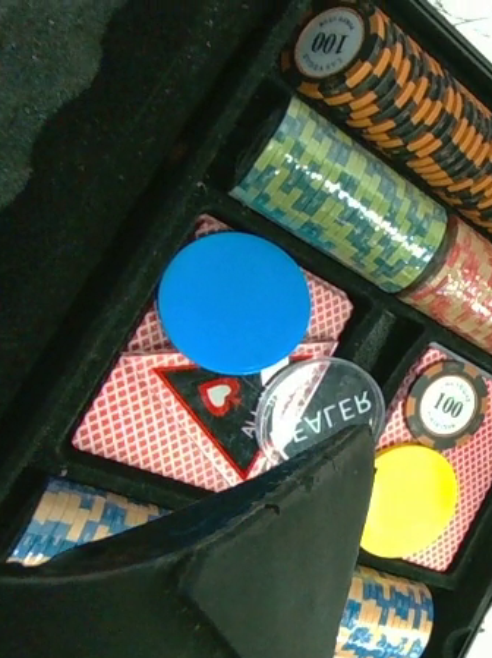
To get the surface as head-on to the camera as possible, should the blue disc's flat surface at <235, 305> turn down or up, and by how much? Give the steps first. Normal (right, down, forward): x=0.18, y=0.03, z=-0.98
Result: 0 deg
